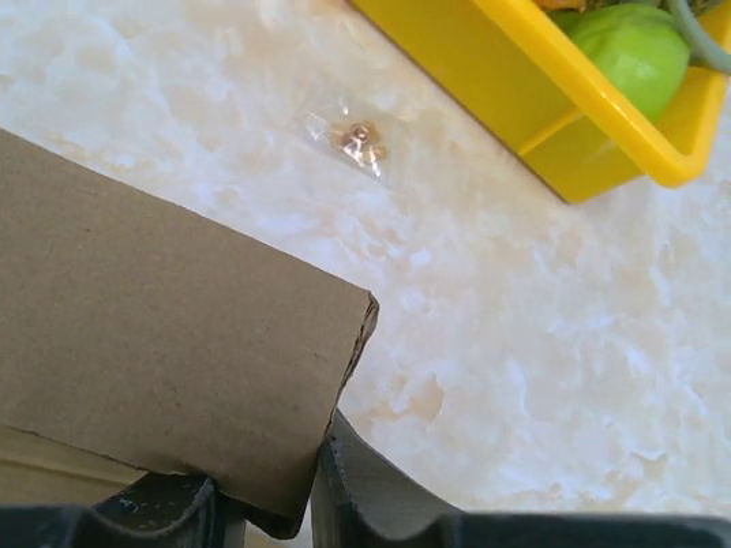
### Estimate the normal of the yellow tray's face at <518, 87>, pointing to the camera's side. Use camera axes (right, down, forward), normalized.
x=-0.52, y=0.76, z=-0.40

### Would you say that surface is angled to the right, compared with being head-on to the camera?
no

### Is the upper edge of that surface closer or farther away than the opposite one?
closer

